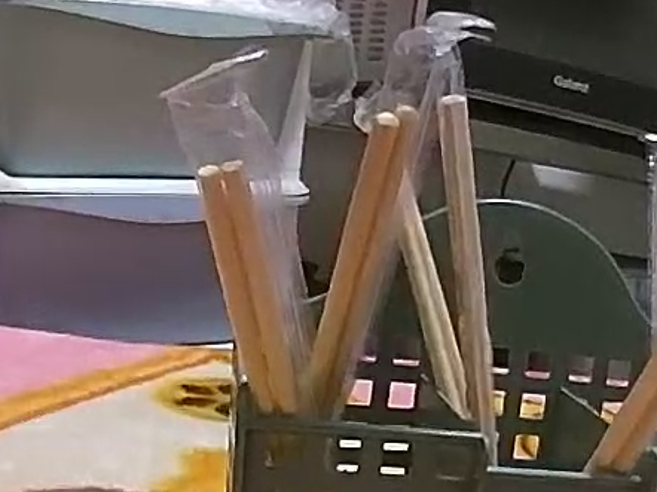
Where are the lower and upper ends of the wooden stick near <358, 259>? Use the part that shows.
<321, 414> and <395, 105>
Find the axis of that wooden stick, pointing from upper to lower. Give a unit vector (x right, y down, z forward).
x=-0.19, y=0.88, z=0.43
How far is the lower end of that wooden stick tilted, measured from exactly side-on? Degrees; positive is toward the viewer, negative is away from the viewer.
-27
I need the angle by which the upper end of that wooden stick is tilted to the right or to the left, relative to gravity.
6° right
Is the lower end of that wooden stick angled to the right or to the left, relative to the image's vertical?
Left
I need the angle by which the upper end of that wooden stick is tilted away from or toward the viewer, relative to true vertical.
18° toward
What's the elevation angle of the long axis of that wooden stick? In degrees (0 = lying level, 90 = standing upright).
71°
